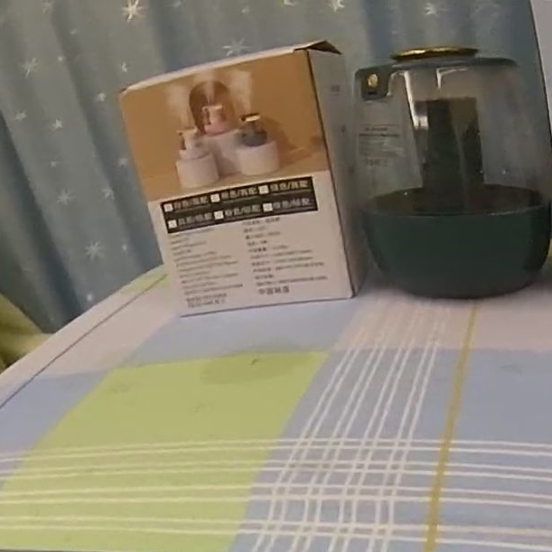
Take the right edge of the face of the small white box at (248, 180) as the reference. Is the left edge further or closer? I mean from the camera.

Further.

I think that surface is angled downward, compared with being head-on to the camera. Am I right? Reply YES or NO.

YES

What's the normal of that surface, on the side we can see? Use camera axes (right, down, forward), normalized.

[-0.27, 0.29, -0.92]

